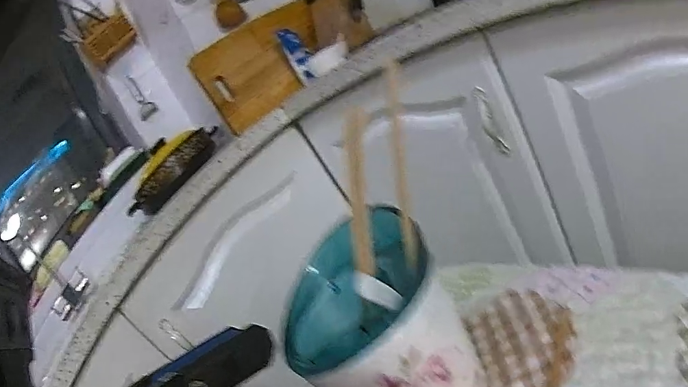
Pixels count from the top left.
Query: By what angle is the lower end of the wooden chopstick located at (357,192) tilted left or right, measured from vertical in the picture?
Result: Right by 5 deg.
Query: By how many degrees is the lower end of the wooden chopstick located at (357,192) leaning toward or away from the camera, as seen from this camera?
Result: Toward the camera by 2 deg.
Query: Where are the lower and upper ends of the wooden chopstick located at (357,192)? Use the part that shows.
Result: (367,276) and (351,107)
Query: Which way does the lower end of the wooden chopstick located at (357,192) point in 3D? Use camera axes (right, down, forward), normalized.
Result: x=0.14, y=0.99, z=-0.03
